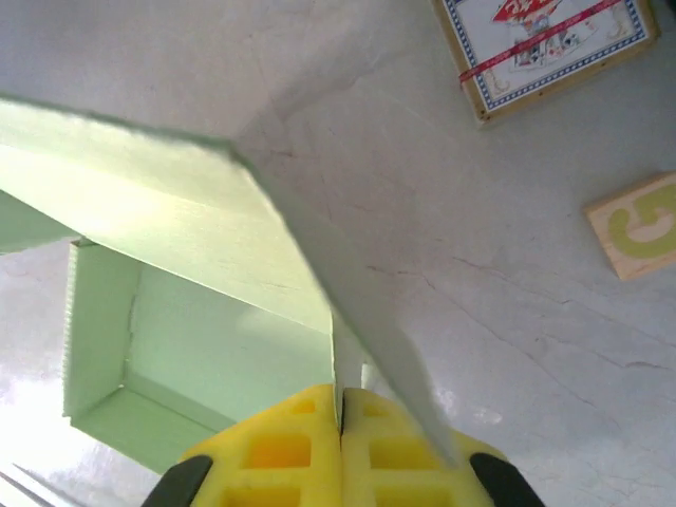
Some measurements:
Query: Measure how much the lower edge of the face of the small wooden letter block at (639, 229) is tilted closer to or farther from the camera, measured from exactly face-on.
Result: 7 degrees farther from the camera
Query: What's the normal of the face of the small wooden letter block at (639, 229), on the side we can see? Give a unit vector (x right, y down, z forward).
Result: [-0.32, 0.16, -0.93]
